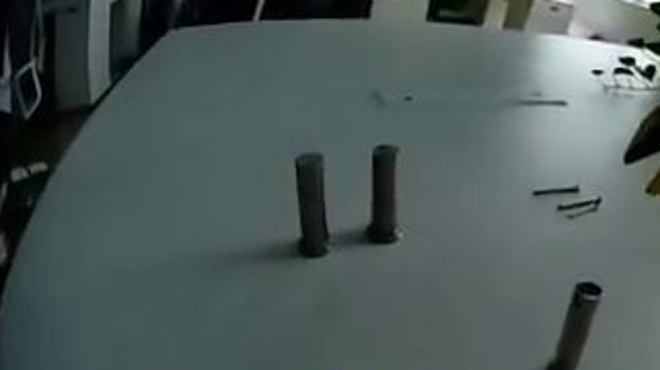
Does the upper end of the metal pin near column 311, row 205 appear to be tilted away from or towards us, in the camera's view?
towards
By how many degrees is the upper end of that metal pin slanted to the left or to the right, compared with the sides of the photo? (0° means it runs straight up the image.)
left by 3°
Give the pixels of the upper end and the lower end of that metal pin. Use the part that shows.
column 309, row 153 and column 316, row 257
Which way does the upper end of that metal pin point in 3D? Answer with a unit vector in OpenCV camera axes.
(-0.02, -0.88, -0.48)
